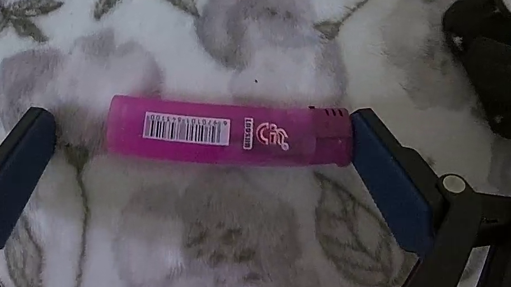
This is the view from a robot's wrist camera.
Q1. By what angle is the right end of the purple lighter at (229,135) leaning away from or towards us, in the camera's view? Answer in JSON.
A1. {"direction": "away", "degrees": 6}

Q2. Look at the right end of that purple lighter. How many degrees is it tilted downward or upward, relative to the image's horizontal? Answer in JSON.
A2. {"direction": "down", "degrees": 2}

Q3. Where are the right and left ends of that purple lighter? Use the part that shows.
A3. (352,134) and (106,126)

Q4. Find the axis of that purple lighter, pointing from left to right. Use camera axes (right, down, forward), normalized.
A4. x=0.98, y=0.02, z=0.17

